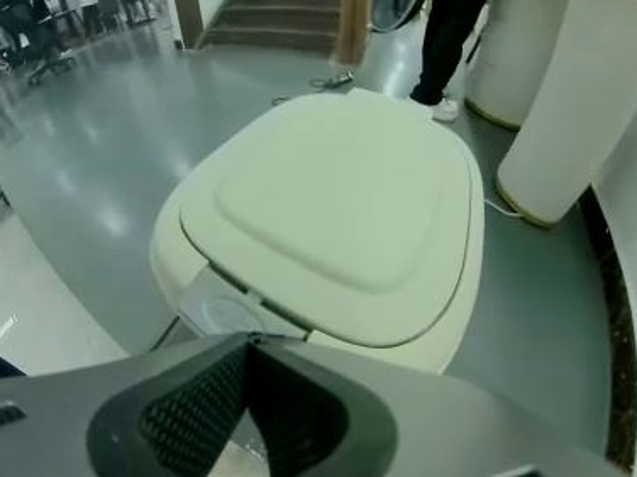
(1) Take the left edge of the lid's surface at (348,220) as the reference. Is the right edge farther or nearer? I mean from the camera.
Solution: farther
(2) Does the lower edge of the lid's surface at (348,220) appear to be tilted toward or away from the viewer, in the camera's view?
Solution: toward
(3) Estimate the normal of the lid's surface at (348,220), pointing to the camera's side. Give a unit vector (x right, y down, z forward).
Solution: (0.11, -0.60, -0.79)
